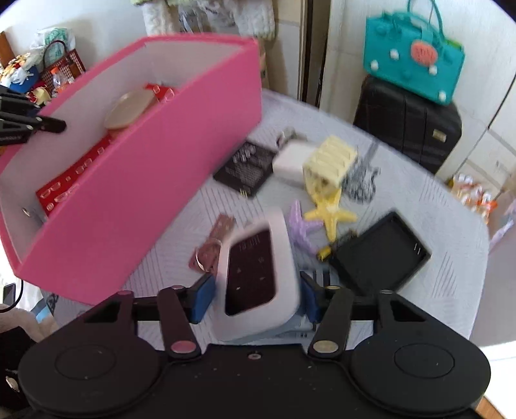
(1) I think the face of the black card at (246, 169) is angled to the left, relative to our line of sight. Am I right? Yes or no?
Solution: yes
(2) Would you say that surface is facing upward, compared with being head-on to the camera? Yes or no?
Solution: yes
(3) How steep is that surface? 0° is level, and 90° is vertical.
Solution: 2°
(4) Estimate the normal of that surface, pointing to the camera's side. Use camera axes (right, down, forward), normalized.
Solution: [-0.07, -0.47, -0.88]
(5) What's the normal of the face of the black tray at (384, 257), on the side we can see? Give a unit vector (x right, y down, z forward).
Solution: [-0.03, -0.51, -0.86]
